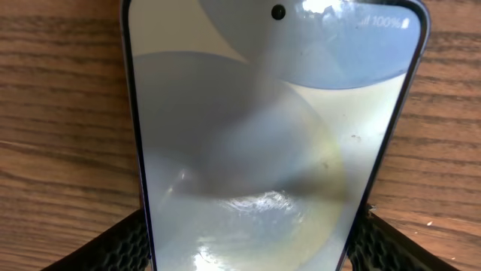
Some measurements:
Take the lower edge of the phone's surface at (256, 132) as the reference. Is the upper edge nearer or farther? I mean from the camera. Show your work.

Normal (right, down, forward): (-0.01, 0.42, -0.91)
Result: nearer

